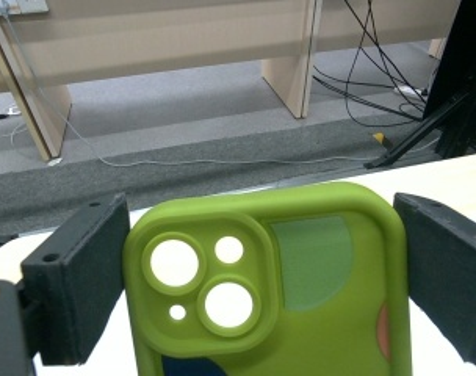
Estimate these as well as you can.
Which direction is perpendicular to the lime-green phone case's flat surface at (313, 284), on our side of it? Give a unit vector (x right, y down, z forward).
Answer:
(0.04, 0.10, -0.99)
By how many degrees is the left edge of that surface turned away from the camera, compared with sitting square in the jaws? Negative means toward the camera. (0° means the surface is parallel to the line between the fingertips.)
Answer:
-1
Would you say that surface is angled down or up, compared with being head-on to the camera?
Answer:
Down.
